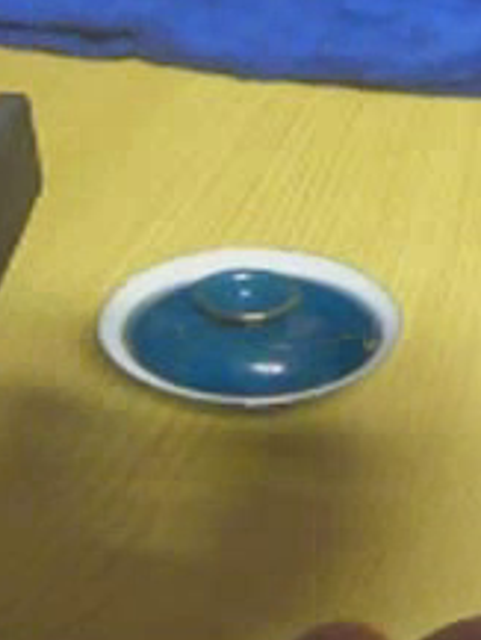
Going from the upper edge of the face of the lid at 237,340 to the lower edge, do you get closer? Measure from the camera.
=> Yes
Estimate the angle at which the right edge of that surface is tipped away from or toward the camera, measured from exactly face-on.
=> 5° toward the camera
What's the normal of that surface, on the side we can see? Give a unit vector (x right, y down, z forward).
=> (-0.08, -0.51, -0.86)
